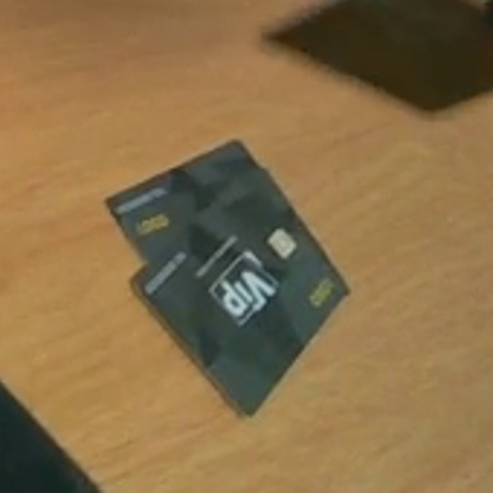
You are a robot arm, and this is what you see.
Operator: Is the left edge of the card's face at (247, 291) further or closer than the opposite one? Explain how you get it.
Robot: Normal (right, down, forward): x=0.59, y=-0.45, z=-0.67
Result: Closer.
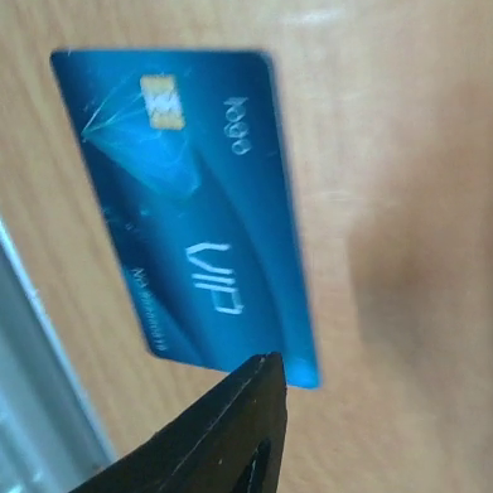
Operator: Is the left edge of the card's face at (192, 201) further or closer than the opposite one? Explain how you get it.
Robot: Normal (right, down, forward): x=-0.51, y=0.49, z=-0.71
Result: Further.
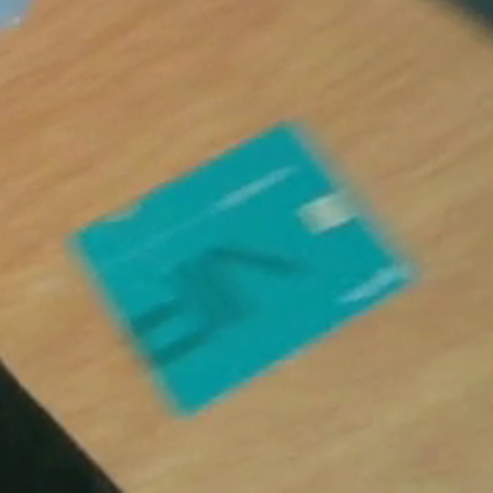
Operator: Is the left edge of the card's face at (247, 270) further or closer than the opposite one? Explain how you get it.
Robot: Normal (right, down, forward): x=0.33, y=-0.29, z=-0.90
Result: Closer.
